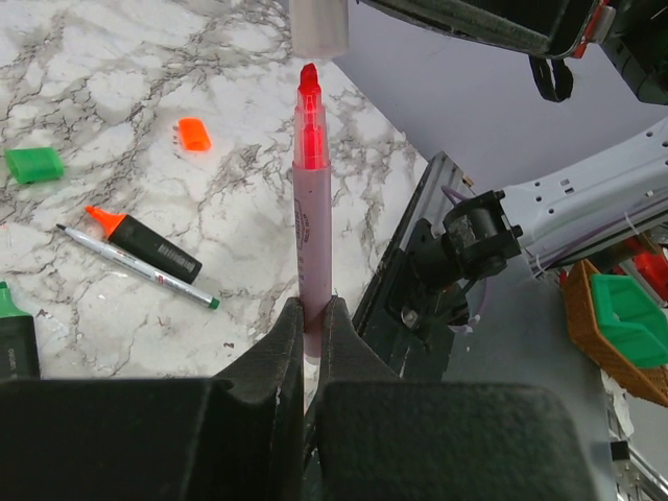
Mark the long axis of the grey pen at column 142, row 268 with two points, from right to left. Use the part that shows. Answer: column 218, row 306 and column 56, row 225
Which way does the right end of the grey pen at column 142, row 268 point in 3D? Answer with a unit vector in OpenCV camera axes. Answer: x=0.80, y=0.49, z=0.35
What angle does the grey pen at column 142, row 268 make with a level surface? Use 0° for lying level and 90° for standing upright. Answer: 1 deg
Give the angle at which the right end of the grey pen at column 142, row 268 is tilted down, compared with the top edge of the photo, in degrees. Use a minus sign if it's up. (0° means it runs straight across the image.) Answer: 26
